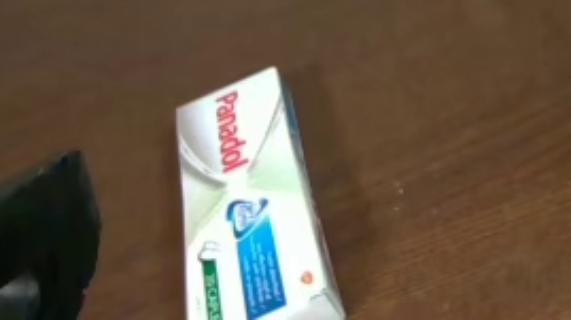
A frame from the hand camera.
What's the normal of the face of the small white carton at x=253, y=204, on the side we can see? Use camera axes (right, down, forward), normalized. [-0.39, -0.58, -0.72]
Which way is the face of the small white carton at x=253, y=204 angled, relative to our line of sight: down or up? Up
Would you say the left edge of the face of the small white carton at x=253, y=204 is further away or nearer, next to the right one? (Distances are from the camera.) Further away
